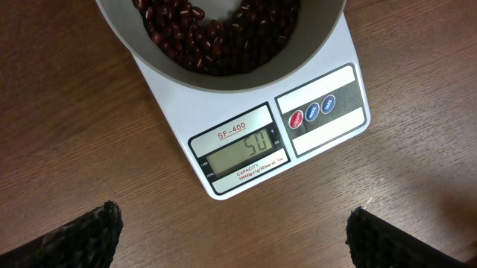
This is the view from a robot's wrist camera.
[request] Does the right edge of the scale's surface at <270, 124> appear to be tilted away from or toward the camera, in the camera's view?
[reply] Away
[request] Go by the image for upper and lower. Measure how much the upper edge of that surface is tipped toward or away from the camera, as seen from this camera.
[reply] 15 degrees toward
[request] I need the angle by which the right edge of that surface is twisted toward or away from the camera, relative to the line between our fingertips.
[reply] 10 degrees away
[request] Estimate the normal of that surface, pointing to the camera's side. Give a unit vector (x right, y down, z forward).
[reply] (0.17, 0.28, -0.95)
